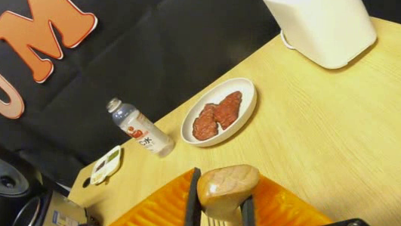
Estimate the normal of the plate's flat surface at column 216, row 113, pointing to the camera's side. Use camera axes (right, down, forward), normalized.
[-0.64, -0.61, -0.47]
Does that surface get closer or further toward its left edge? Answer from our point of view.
Further.
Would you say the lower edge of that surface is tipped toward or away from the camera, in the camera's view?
Toward the camera.
